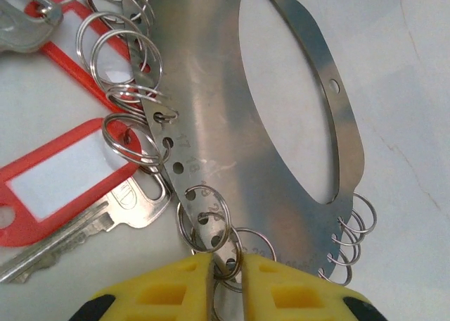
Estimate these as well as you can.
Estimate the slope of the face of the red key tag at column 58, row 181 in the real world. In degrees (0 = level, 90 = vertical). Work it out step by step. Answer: Normal (right, down, forward): x=0.52, y=-0.18, z=-0.84
Up: x=0.51, y=-0.20, z=-0.84
Result: 2°
